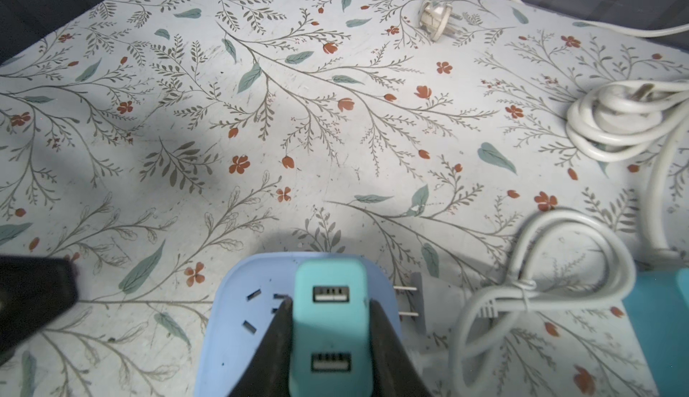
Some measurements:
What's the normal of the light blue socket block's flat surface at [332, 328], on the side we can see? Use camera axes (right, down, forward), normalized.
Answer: x=0.04, y=-0.30, z=-0.95
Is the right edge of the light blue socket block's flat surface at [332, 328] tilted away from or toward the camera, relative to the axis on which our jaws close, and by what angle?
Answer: Toward the camera by 1°.
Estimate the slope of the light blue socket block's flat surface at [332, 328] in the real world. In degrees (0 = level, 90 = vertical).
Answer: 5°.
